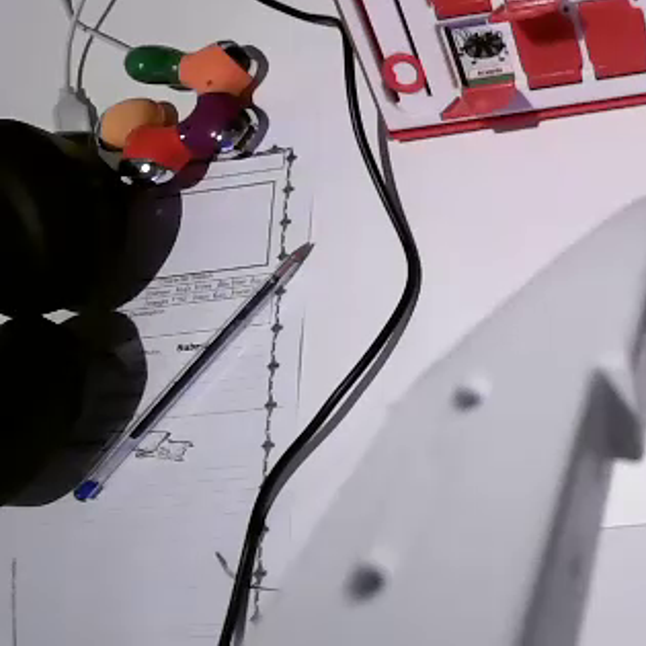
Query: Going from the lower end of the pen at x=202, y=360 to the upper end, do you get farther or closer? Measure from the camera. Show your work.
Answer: Ends: upper x=311, y=244; lower x=76, y=499
Axis, lower to upper (right, down, forward): x=0.61, y=-0.72, z=-0.33
Result: closer
